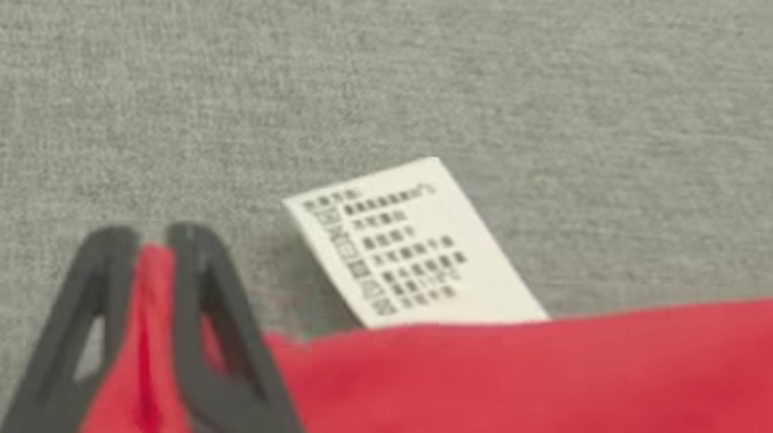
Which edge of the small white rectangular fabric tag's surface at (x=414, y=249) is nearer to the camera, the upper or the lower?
lower
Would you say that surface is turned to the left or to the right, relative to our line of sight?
right
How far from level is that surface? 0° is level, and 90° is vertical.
1 degree
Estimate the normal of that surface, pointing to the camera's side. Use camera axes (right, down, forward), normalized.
x=0.31, y=-0.63, z=-0.71
